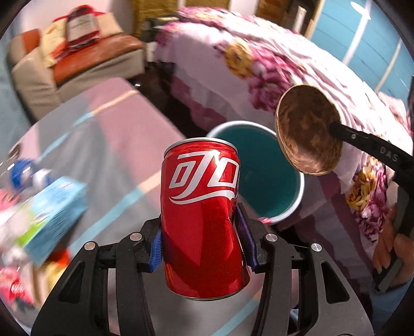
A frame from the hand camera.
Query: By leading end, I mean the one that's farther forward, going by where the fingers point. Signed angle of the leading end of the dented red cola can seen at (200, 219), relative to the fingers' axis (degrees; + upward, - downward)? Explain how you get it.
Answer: Ends: upper (198, 137); lower (203, 300)
Axis, lower to upper (right, down, forward): x=-0.04, y=-0.93, z=0.35
Fingers: x=-0.04, y=-0.26, z=0.96
Result: 54
